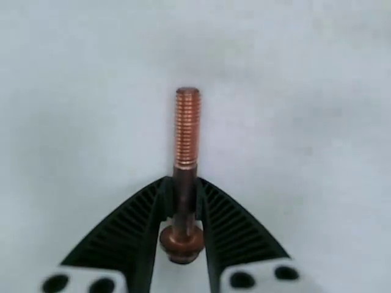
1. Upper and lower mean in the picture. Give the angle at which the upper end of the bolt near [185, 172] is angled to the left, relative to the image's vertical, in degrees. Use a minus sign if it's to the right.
-2
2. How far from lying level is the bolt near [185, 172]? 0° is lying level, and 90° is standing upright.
3°
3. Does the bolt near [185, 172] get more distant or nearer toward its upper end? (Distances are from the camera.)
nearer
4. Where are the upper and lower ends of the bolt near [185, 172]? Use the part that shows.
[188, 87] and [181, 263]
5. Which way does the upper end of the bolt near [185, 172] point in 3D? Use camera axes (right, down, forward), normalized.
[0.05, -0.94, -0.32]
